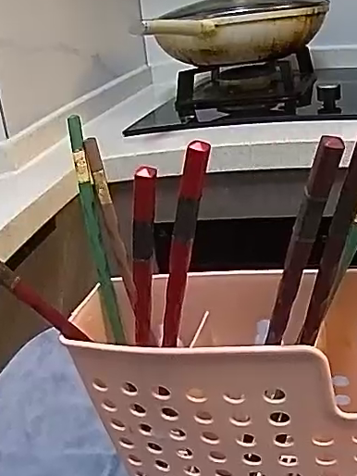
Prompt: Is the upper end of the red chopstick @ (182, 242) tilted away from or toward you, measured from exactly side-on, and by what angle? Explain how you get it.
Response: Ends: upper (199, 140); lower (169, 346)
Axis, lower to upper (right, down, forward): x=0.10, y=-0.80, z=-0.59
Result: Toward by 38°

